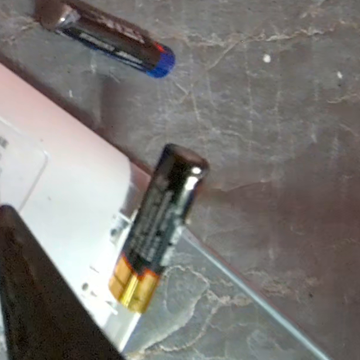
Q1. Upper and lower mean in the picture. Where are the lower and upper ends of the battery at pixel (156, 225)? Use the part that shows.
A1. (126, 308) and (184, 147)

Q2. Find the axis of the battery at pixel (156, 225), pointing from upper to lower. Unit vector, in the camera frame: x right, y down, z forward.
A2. (-0.39, 0.92, 0.10)

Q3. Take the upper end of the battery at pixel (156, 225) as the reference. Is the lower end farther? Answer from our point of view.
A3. yes

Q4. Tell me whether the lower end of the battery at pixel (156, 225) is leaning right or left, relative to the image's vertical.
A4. left

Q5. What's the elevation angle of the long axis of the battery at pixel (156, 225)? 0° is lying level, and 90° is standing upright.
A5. 4 degrees

